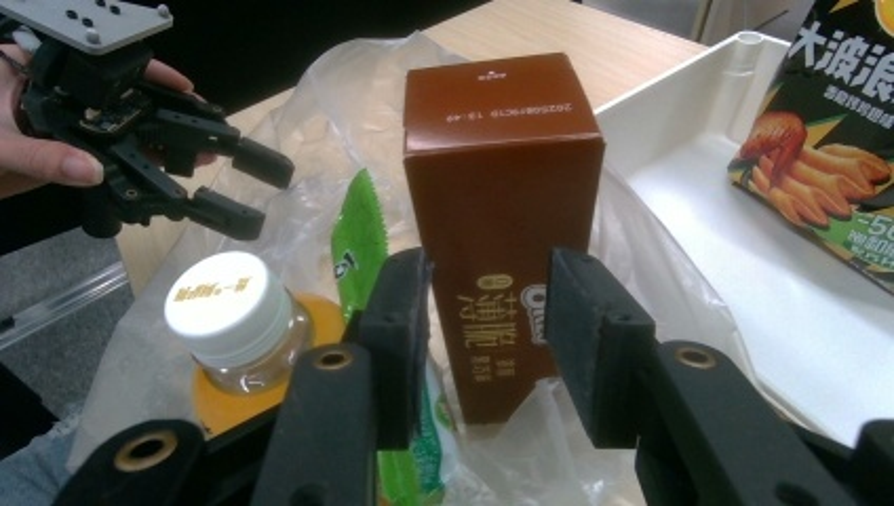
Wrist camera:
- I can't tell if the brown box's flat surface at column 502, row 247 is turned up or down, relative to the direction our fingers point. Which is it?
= down
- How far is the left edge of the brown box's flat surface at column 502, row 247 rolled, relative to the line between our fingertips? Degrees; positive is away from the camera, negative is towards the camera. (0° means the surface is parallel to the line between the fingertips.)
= 0
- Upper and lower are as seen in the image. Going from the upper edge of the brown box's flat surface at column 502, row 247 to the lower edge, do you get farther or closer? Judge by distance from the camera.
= farther
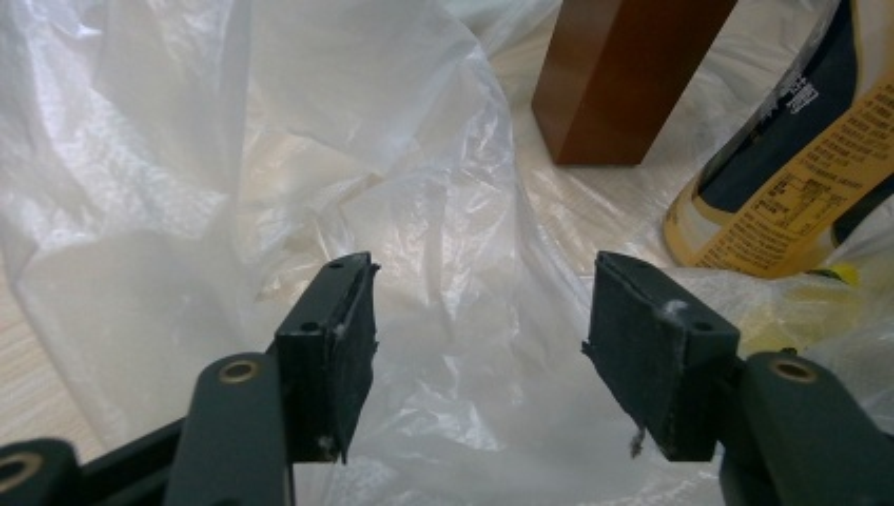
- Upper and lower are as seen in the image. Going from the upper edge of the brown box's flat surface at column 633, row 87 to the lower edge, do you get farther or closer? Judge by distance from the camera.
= farther
